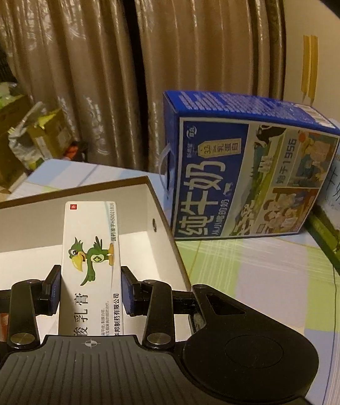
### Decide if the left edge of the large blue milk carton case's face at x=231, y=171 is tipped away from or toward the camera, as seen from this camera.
Toward

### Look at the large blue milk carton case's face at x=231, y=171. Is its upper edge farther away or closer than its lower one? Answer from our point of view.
Closer

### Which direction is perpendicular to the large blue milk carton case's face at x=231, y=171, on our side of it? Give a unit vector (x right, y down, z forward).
[0.10, 0.67, -0.73]

